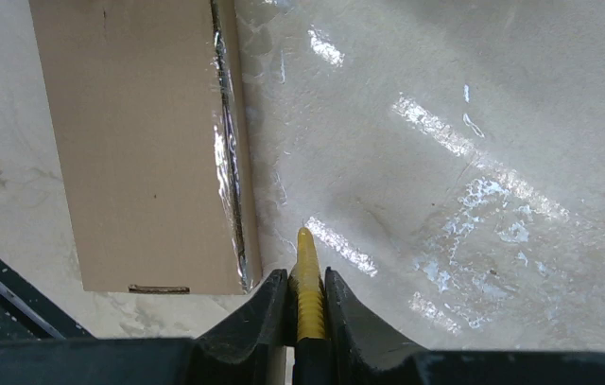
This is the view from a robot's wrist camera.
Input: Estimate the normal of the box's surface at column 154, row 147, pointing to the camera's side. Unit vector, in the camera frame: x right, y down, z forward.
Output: (-0.26, 0.10, -0.96)
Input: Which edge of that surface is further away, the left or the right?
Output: the left edge
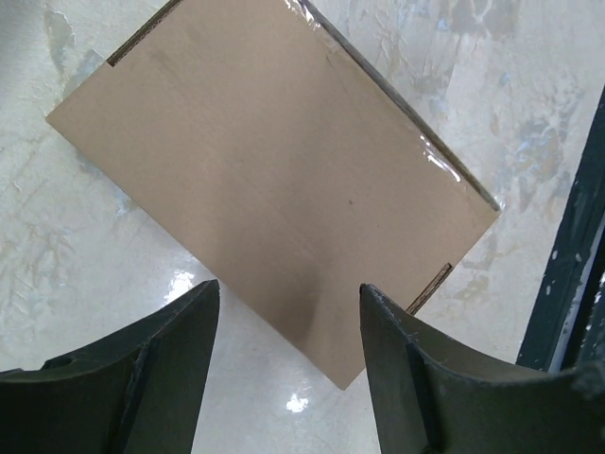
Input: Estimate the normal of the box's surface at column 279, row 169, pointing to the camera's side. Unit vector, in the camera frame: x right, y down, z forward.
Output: (0.12, 0.02, -0.99)
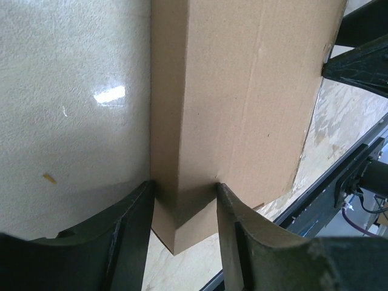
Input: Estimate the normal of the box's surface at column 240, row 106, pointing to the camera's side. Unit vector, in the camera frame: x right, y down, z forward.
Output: (0.60, 0.38, -0.70)
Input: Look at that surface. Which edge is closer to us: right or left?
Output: the left edge
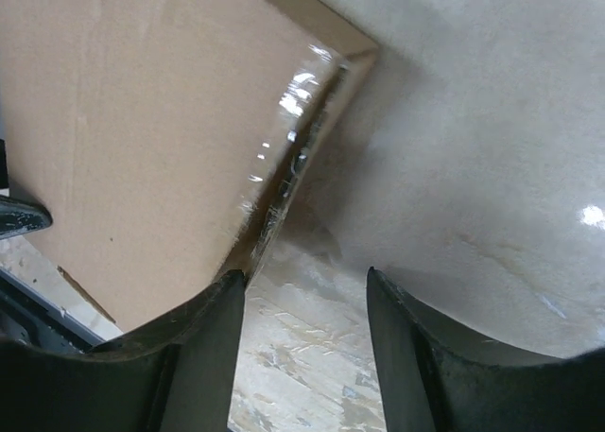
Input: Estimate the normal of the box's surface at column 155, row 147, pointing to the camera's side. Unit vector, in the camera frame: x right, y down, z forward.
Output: (-0.49, 0.42, -0.76)
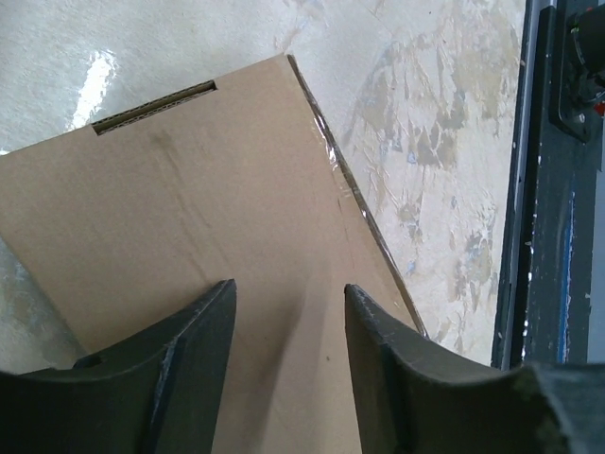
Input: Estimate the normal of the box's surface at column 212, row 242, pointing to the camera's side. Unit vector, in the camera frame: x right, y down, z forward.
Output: (0.52, -0.05, -0.85)
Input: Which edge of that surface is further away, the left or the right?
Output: the right edge
